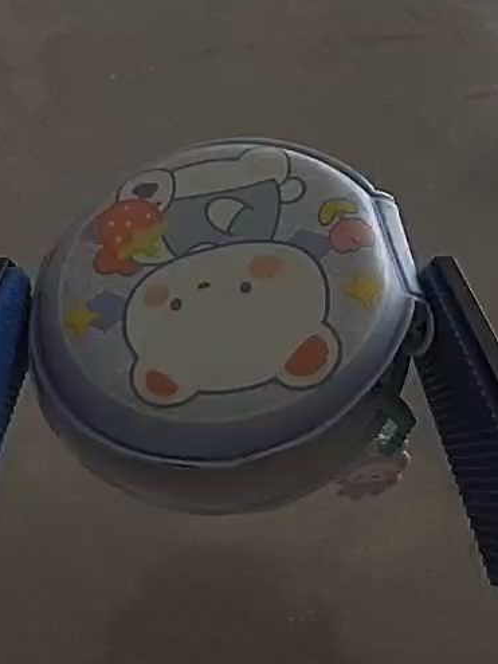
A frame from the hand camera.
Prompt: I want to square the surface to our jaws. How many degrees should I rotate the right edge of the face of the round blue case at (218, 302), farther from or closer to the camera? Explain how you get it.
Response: Normal (right, down, forward): x=-0.13, y=-0.45, z=-0.88
Line between the fingertips: x=1.00, y=0.00, z=0.05
Result: Turn it farther from the camera by 10 degrees.

